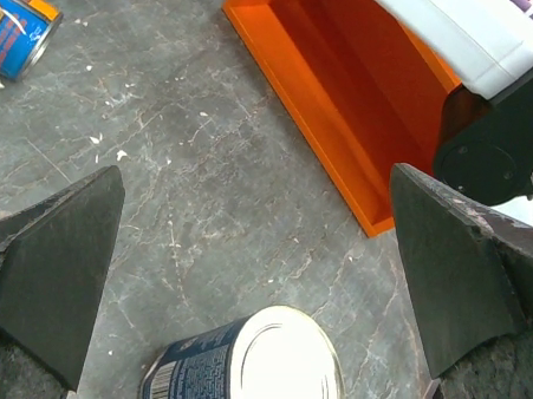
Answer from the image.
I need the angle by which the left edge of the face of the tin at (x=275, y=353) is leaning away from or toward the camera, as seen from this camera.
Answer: Toward by 40 degrees.
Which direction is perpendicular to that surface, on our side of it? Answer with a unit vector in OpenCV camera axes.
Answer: x=0.62, y=-0.33, z=-0.71
